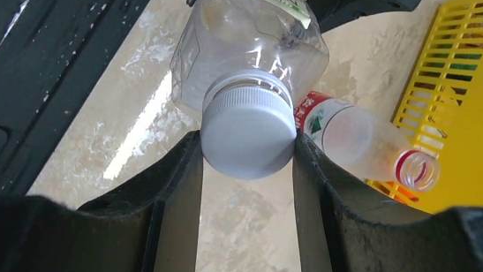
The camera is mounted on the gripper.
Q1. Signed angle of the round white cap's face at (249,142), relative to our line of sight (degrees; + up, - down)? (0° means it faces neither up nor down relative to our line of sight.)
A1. -33

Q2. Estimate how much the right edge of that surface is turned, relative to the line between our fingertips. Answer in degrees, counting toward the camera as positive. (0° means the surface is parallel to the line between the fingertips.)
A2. -1

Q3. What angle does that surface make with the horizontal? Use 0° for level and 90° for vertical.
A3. 24 degrees

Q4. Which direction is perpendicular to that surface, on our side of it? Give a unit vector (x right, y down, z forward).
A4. (-0.01, 0.53, -0.85)

